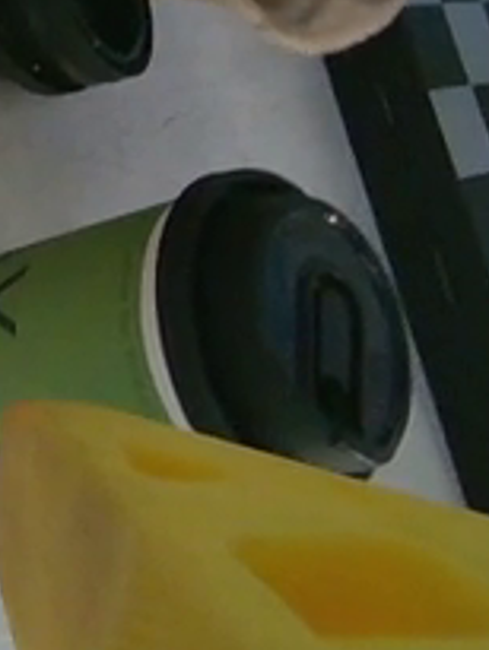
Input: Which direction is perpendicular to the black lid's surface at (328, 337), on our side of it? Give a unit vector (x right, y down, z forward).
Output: [0.80, -0.18, -0.57]
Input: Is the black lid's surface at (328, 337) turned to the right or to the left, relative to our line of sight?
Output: To the right
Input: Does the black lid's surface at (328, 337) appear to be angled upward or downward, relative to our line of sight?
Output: Upward
